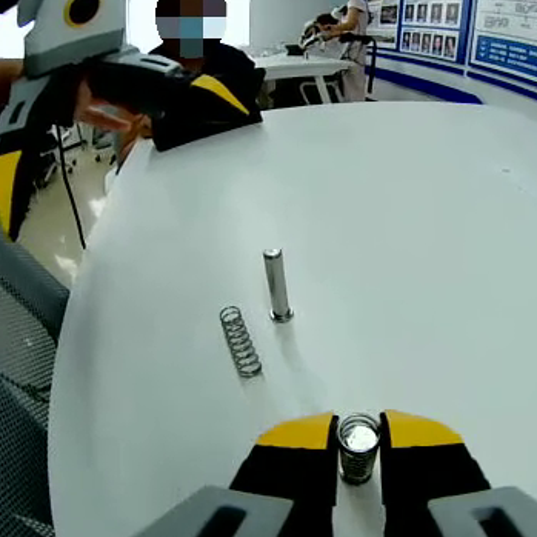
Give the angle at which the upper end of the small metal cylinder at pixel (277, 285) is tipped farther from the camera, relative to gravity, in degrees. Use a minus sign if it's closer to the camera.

0

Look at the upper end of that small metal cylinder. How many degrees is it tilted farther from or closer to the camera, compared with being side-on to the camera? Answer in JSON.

{"direction": "closer", "degrees": 44}

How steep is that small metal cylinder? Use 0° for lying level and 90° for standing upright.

90 deg

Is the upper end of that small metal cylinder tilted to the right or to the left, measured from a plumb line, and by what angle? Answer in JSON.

{"direction": "none", "degrees": 0}

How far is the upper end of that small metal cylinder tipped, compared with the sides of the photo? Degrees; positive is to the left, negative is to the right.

9

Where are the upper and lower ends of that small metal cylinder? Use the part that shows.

(272, 249) and (283, 321)

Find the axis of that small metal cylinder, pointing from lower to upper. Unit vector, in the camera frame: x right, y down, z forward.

x=-0.12, y=-0.75, z=-0.65

